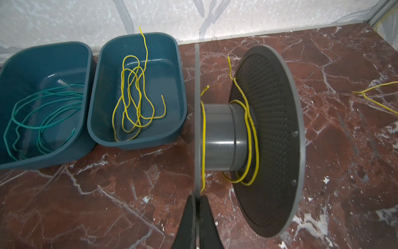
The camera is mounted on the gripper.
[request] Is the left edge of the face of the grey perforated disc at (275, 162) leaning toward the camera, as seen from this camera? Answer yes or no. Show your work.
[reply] Normal (right, down, forward): (-0.99, -0.03, -0.16)
Result: no
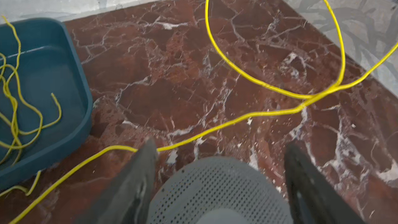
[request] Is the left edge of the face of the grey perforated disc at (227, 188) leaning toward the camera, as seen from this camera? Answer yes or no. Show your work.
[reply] Normal (right, down, forward): (0.15, -0.46, -0.88)
Result: yes
